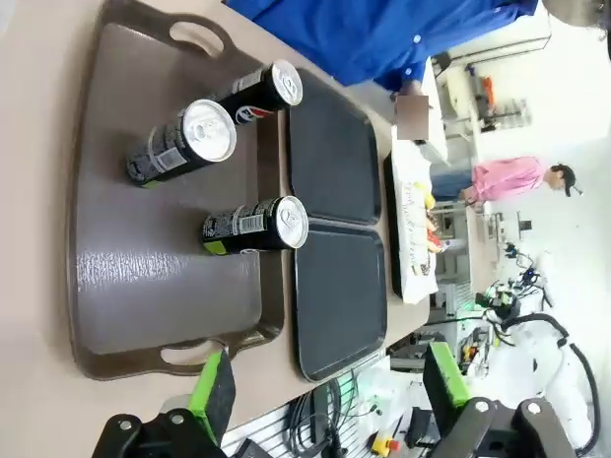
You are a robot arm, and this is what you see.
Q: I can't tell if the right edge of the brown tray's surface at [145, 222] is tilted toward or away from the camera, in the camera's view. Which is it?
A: away
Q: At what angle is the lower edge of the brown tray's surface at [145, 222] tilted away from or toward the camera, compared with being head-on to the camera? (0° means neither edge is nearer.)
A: 7° toward
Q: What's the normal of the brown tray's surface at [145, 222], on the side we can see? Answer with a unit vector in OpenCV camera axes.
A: x=0.81, y=-0.09, z=-0.58
